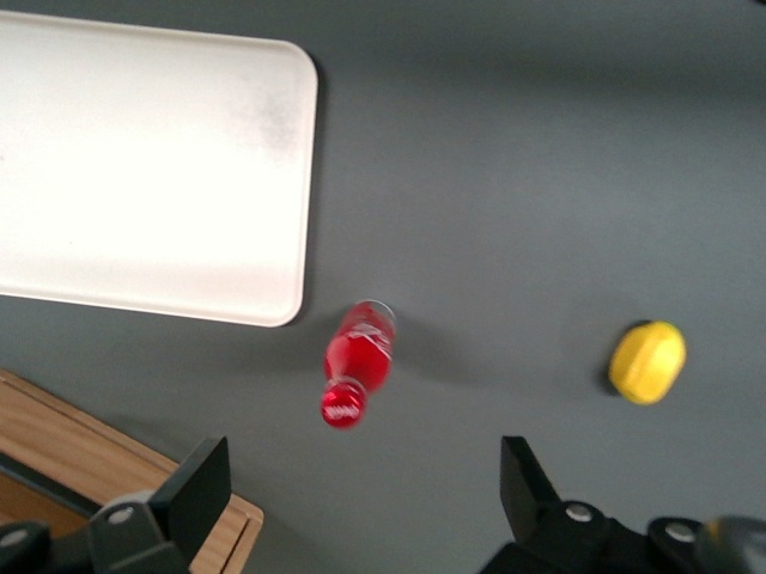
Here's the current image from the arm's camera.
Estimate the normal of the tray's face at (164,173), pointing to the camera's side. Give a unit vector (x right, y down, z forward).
x=-0.05, y=0.21, z=-0.98
